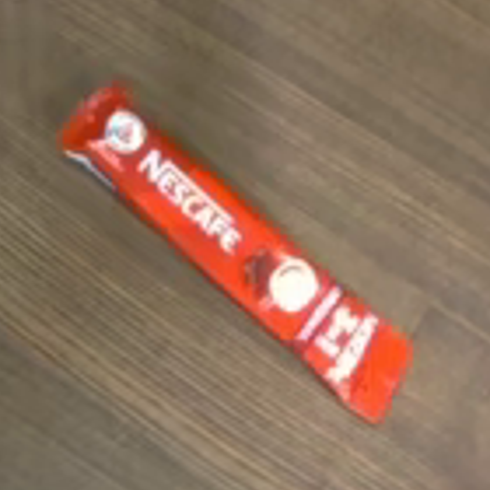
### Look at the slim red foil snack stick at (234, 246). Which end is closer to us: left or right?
left

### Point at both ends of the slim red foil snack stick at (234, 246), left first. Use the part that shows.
(79, 110) and (402, 392)

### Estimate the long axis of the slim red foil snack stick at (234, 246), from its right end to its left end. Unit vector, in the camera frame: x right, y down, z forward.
(-0.74, -0.64, -0.21)

